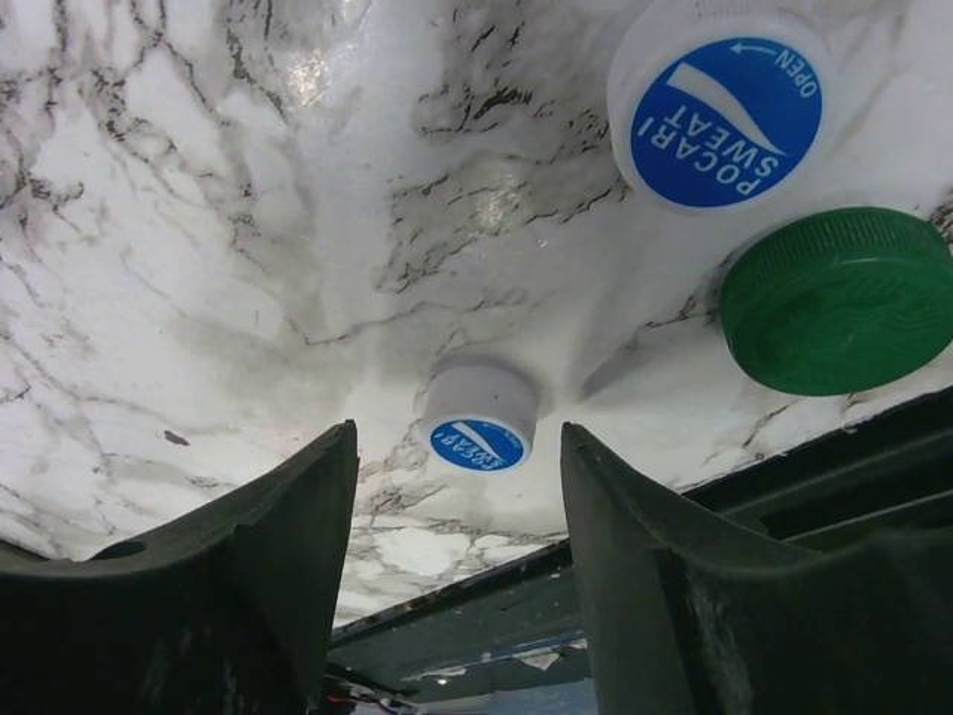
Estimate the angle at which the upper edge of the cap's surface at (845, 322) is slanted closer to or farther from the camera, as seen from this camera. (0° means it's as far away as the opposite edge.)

Closer to the camera by 47°

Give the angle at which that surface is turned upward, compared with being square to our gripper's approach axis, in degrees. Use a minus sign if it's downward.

1

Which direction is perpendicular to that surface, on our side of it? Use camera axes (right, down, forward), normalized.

(-0.14, 0.74, -0.65)

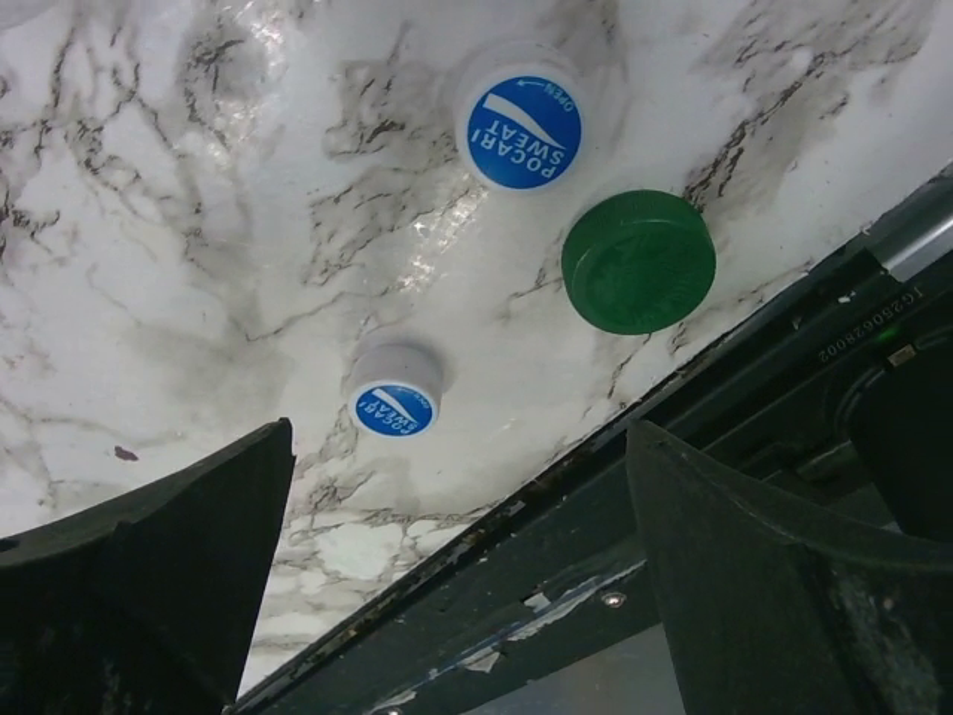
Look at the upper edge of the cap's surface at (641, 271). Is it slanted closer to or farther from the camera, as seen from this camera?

Closer to the camera

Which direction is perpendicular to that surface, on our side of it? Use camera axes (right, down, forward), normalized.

(-0.01, 0.67, -0.74)

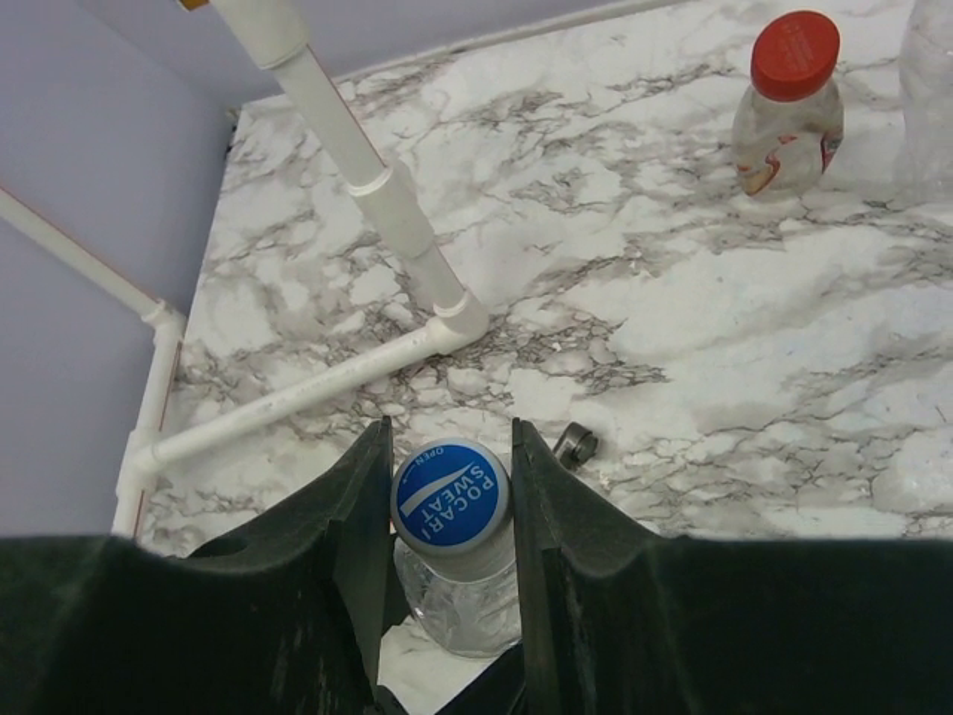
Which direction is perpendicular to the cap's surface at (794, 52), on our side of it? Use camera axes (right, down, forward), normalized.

(-0.46, -0.08, -0.88)

